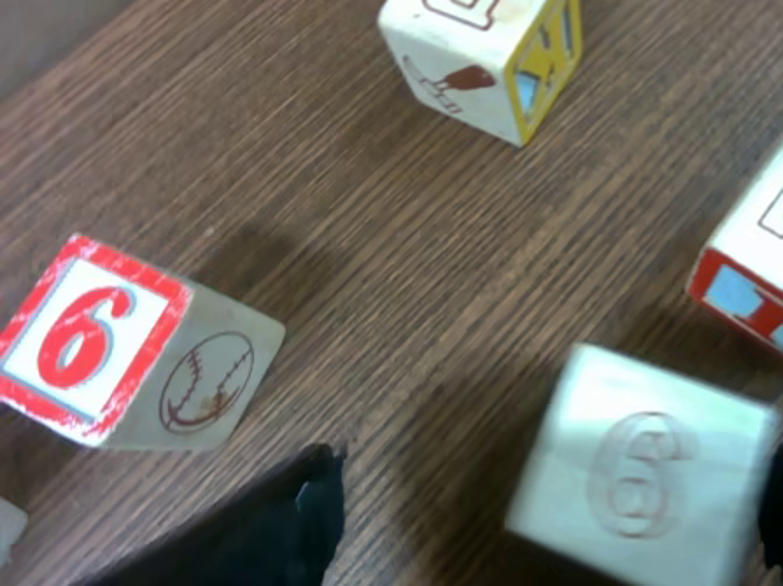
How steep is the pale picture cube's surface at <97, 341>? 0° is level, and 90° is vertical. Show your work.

Normal (right, down, forward): x=-0.35, y=-0.27, z=-0.90
Up: x=-0.37, y=-0.28, z=-0.89
Result: 1°

